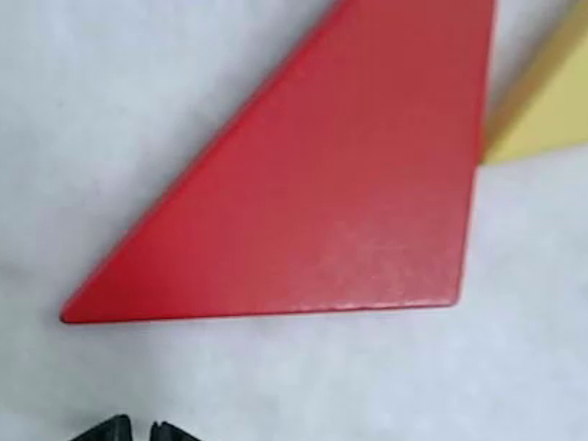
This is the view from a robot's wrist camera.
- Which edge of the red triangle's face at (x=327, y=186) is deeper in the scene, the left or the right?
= the right edge
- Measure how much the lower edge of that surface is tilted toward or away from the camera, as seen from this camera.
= 7° away from the camera
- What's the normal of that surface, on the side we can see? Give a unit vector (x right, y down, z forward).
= [0.18, 0.17, -0.97]
